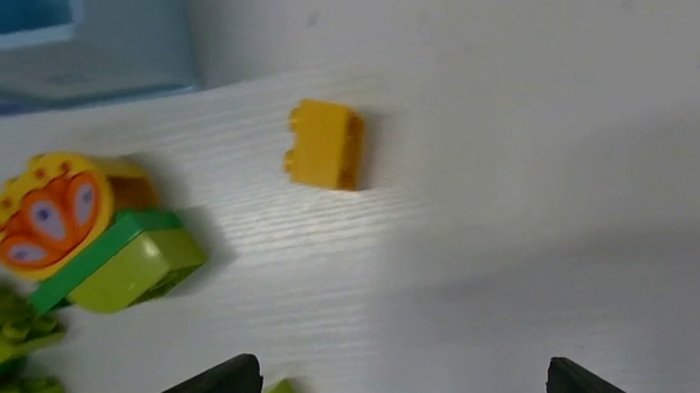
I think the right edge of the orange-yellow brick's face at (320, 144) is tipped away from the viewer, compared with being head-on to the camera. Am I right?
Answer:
Nope.
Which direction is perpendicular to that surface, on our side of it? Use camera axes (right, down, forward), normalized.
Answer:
[-0.21, 0.01, -0.98]
